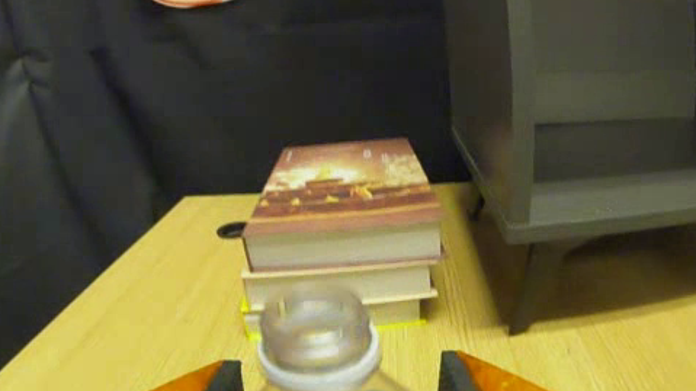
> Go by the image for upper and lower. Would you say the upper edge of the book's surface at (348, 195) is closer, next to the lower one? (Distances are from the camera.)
no
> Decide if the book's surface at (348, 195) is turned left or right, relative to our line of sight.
left
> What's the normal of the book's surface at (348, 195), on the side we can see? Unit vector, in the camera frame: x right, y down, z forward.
x=-0.11, y=-0.89, z=-0.43
